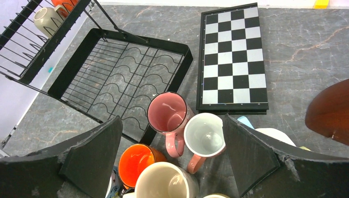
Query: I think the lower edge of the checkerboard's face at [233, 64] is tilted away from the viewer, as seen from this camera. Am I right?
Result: nope
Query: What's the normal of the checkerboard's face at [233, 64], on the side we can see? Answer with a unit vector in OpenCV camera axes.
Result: x=-0.31, y=-0.39, z=-0.87
